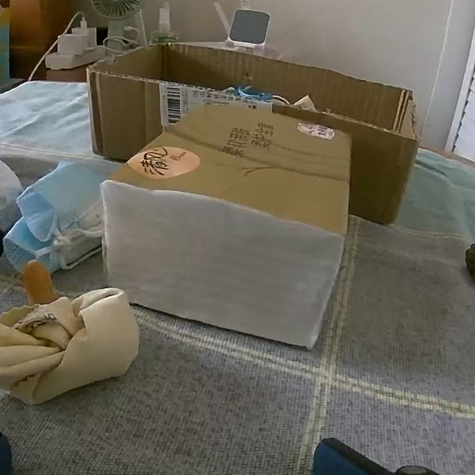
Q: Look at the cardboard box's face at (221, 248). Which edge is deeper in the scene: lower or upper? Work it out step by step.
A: Normal (right, down, forward): [-0.22, 0.44, -0.87]
Result: lower
